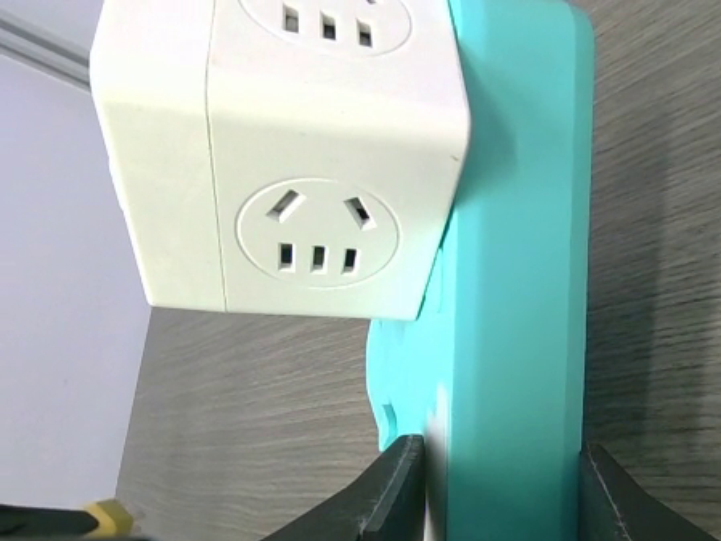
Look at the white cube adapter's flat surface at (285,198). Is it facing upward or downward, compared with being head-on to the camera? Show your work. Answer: Normal (right, down, forward): x=0.06, y=0.68, z=-0.73
Result: Down.
